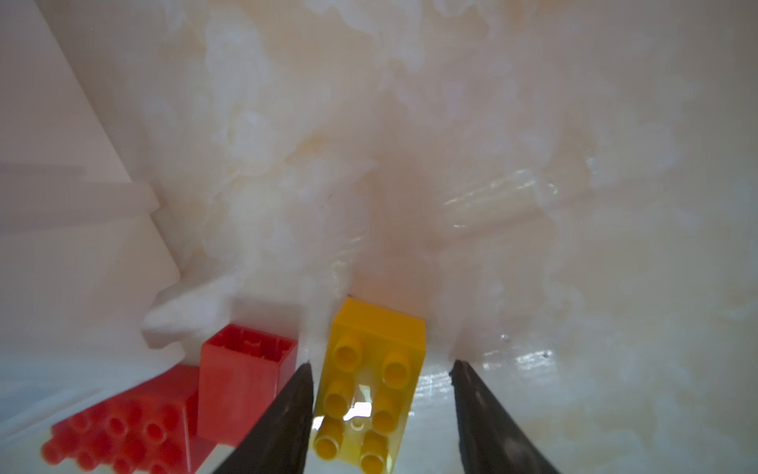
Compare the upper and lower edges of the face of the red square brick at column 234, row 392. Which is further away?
Lower
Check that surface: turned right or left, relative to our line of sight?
Left
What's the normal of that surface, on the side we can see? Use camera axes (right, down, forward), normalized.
x=-0.10, y=0.18, z=-0.98
